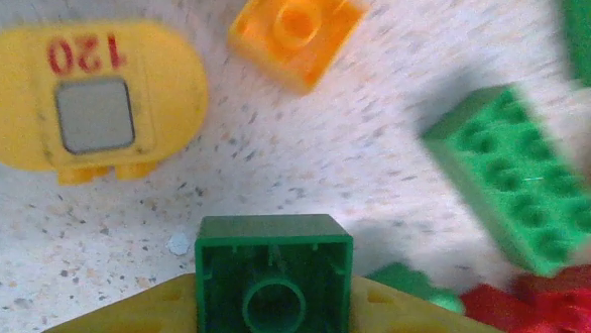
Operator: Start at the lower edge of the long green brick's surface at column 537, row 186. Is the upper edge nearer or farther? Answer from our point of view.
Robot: Nearer
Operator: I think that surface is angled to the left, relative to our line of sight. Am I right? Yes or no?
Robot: No
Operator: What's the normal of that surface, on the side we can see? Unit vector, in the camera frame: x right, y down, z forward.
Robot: (0.19, 0.08, -0.98)
